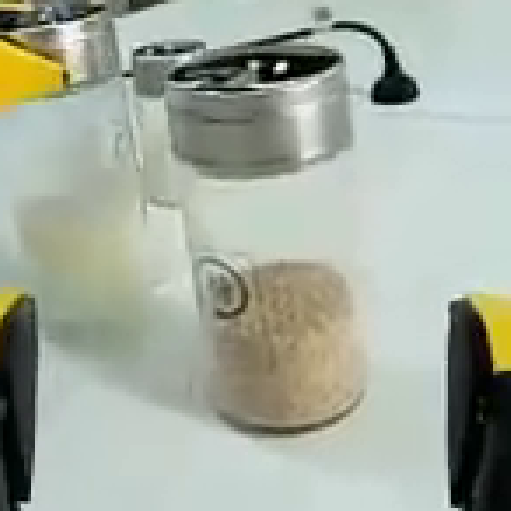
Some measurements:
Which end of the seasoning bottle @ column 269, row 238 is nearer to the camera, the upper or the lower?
The upper end.
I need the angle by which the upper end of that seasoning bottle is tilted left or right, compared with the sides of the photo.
Left by 7 degrees.
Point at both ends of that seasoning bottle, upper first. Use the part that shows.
column 247, row 46 and column 292, row 428
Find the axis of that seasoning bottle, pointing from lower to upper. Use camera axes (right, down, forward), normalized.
(-0.11, -0.87, -0.49)
